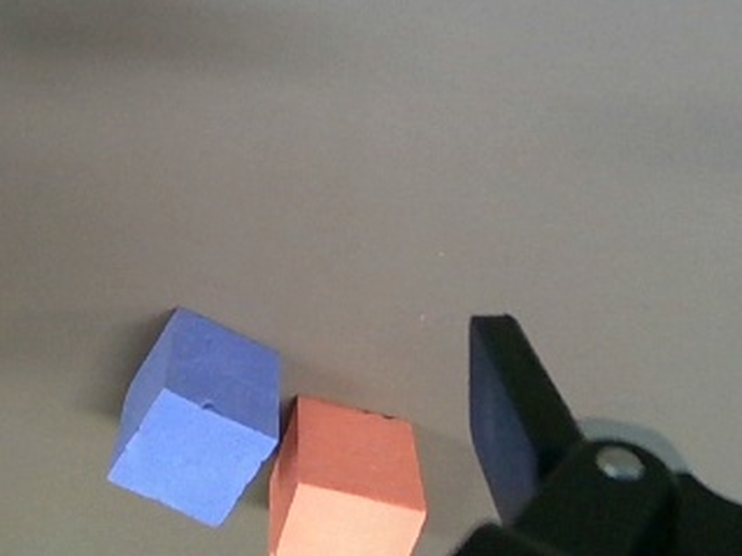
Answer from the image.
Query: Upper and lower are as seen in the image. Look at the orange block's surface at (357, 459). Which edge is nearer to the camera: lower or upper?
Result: The lower edge.
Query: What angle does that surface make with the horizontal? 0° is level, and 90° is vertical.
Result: 88°.
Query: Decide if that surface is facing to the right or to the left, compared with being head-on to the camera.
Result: To the right.
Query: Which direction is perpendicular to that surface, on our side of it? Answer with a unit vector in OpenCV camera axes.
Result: [0.30, -0.79, -0.53]
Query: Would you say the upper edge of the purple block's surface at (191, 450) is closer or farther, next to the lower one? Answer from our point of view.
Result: Closer.
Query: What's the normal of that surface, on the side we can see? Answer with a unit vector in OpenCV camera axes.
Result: [0.11, 0.54, -0.83]
